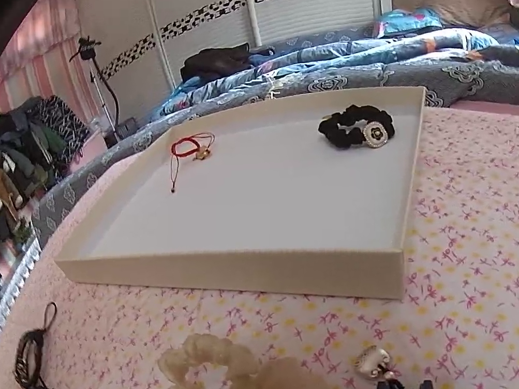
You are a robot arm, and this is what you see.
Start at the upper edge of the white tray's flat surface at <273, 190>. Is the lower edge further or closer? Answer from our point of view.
Closer
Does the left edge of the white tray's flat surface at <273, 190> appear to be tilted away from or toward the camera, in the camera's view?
Away from the camera
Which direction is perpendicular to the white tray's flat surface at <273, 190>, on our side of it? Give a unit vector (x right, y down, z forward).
(-0.35, -0.79, -0.50)
